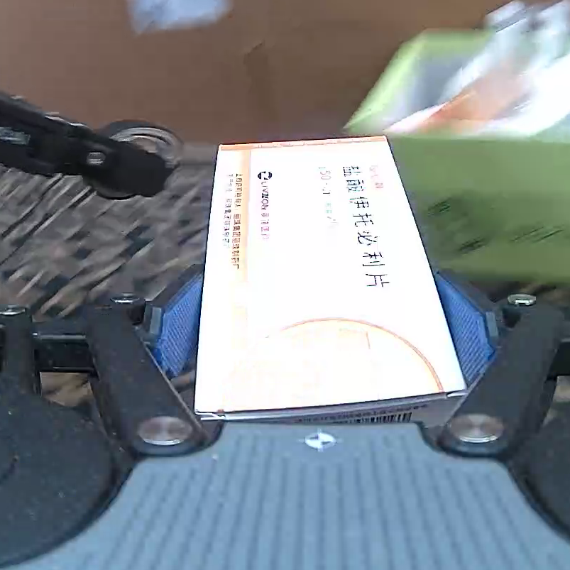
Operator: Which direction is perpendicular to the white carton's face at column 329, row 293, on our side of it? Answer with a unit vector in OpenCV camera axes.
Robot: (-0.10, -0.64, -0.76)
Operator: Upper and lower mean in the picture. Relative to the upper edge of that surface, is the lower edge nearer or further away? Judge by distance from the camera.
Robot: Nearer
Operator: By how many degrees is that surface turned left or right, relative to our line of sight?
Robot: Left by 3 degrees
